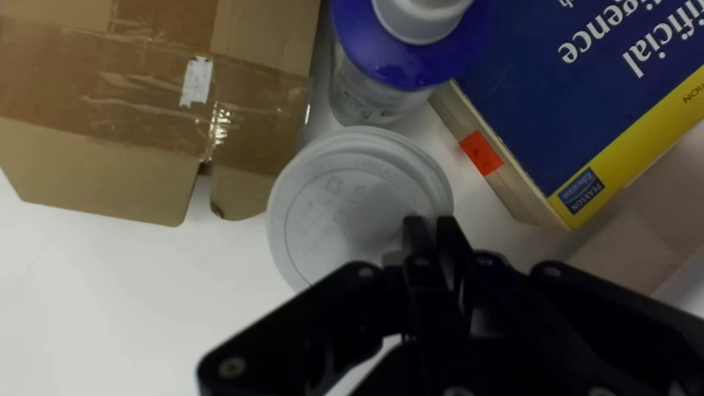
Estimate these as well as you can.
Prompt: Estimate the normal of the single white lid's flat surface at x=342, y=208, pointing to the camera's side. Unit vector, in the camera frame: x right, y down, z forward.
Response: x=-0.10, y=0.18, z=-0.98

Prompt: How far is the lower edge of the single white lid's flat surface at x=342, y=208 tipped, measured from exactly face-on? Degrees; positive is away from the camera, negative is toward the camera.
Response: 12

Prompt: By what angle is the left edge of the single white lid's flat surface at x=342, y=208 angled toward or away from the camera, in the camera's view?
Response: 7 deg away

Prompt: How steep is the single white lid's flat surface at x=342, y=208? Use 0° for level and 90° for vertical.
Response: 13 deg

